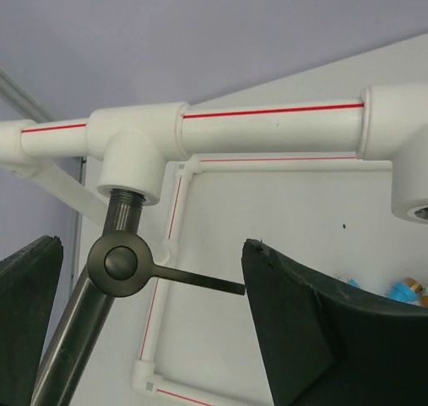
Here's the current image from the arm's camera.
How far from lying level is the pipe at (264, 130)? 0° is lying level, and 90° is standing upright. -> 2 deg.
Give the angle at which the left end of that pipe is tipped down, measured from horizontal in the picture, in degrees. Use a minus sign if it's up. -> 3
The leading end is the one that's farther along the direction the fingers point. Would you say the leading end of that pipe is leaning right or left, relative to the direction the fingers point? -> Left.
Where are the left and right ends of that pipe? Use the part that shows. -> (180, 134) and (362, 126)
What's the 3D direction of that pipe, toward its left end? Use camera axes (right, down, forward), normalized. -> x=-0.96, y=-0.04, z=0.26
